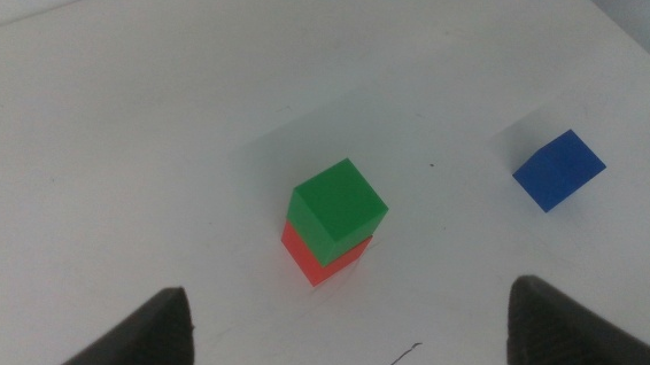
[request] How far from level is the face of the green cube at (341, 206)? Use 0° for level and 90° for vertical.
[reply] 8 degrees
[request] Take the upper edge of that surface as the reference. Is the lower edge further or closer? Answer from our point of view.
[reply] Closer
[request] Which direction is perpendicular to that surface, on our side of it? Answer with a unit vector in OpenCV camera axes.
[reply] [0.10, -0.41, -0.91]
